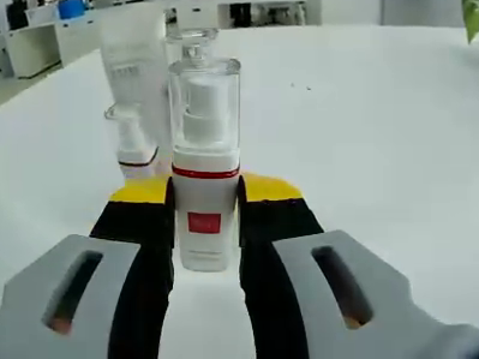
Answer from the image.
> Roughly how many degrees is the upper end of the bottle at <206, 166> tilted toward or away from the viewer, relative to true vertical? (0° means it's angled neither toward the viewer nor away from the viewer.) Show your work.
Ends: upper <206, 59>; lower <205, 270>
Axis, lower to upper (right, down, forward): x=0.05, y=-0.81, z=-0.59
Up: x=-0.03, y=-0.70, z=-0.71
Result: away from the viewer by 8 deg
